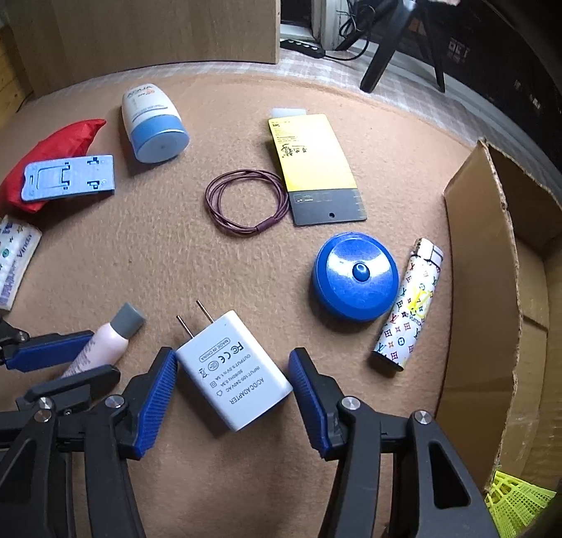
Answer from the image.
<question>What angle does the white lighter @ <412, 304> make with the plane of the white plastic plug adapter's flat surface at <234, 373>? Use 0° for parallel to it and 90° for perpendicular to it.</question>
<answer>0 degrees.</answer>
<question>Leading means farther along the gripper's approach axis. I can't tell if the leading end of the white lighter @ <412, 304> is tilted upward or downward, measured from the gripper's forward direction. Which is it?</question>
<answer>Up.</answer>
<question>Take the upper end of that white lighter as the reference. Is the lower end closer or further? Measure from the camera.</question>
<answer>Closer.</answer>
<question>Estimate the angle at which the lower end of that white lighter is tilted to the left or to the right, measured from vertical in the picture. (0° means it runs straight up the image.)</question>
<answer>20 degrees left.</answer>
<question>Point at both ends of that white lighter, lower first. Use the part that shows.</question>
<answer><385, 365> and <431, 240></answer>
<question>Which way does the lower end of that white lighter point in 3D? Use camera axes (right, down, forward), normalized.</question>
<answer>(-0.52, 0.79, -0.34)</answer>
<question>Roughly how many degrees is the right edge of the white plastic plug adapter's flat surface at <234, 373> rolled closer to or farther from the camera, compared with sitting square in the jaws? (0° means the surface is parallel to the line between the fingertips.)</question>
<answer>6 degrees closer.</answer>
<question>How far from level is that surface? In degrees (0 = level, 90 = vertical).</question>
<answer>1 degree.</answer>
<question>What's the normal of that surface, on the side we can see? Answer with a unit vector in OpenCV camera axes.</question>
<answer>(0.08, -0.36, -0.93)</answer>
